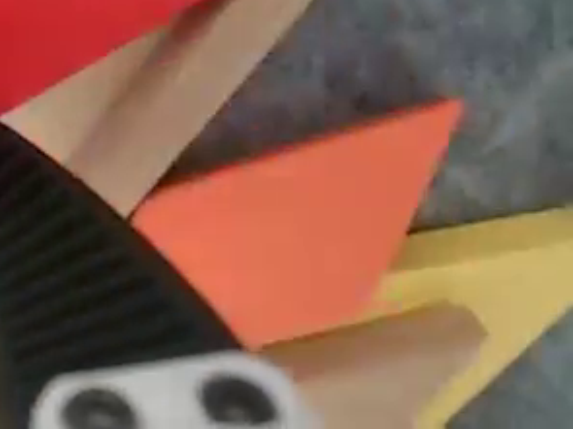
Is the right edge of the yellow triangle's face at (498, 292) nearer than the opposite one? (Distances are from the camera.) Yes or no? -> no
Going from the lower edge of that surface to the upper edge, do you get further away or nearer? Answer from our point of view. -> nearer
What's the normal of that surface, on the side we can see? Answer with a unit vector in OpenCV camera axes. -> [0.30, 0.57, -0.76]
